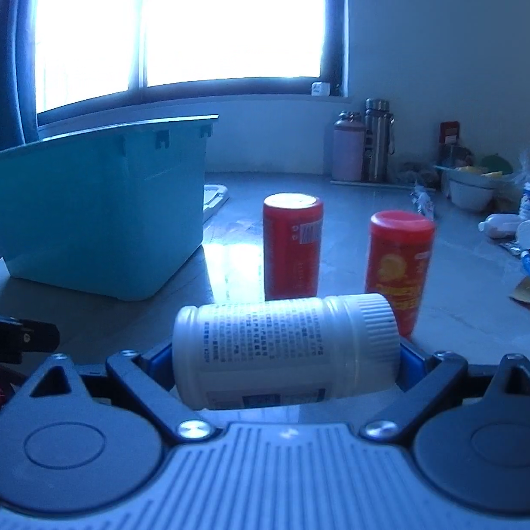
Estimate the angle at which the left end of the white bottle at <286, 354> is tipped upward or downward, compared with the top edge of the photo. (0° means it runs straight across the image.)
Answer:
7° down
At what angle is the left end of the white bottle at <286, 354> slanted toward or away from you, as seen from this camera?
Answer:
6° toward
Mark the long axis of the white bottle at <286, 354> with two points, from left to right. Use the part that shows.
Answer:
<173, 363> and <399, 337>
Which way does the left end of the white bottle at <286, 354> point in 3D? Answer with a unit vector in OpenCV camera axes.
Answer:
(-1.00, 0.09, -0.05)
